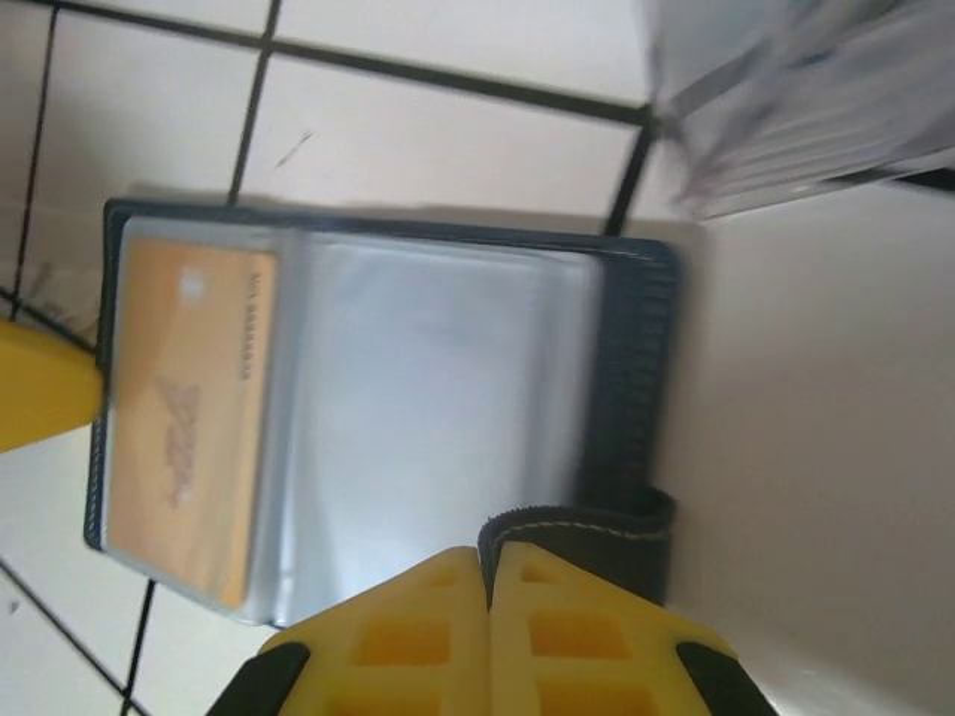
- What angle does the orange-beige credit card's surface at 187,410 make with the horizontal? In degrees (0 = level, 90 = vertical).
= 0°
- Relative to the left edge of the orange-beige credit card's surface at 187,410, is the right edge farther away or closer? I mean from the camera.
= Closer
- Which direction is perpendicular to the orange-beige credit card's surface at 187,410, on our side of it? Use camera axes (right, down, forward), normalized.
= x=-0.48, y=0.04, z=-0.88
